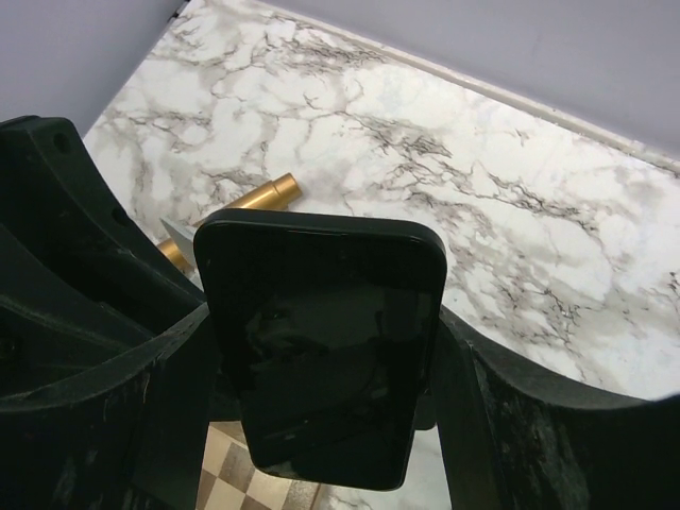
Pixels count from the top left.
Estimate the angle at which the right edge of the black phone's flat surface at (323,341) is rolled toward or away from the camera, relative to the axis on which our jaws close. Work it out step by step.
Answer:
Normal (right, down, forward): (-0.10, 0.55, -0.83)
Line between the fingertips: (1.00, -0.01, -0.01)
Result: toward by 6°
